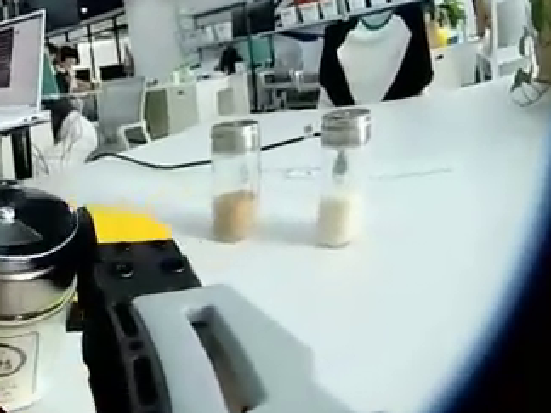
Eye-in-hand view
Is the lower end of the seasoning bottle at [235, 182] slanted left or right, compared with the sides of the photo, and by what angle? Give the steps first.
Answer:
Ends: lower [233, 242]; upper [232, 121]
Result: 0 degrees
